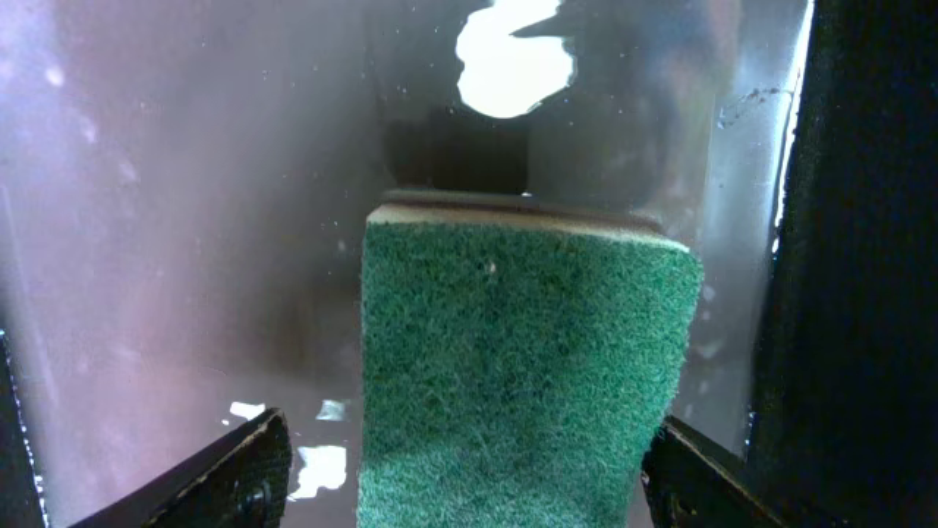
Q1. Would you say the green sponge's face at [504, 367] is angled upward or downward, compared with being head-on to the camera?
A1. Downward

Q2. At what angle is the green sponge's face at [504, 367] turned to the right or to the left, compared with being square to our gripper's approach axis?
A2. 0°

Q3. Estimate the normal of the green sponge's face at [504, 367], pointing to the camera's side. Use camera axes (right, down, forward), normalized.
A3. [0.01, 0.24, -0.97]

